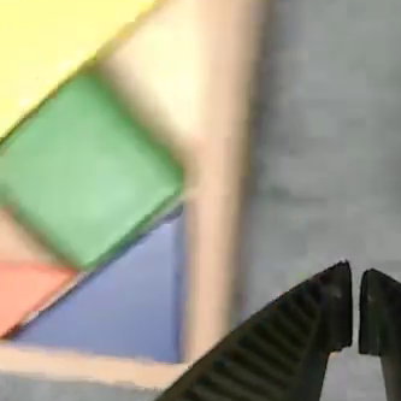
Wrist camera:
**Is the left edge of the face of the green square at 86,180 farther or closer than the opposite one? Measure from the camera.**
farther

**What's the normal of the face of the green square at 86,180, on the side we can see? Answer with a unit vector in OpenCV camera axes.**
(-0.27, 0.36, -0.89)

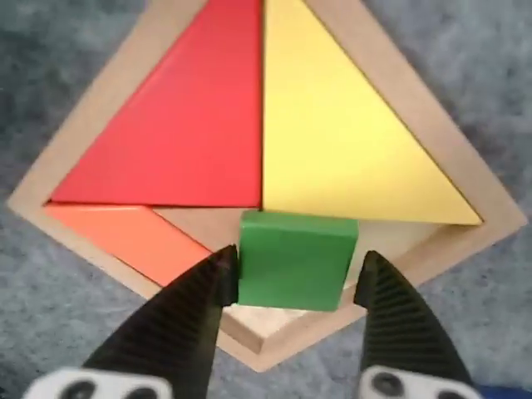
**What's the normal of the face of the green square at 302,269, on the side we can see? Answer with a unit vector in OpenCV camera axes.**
(-0.03, 0.54, -0.84)

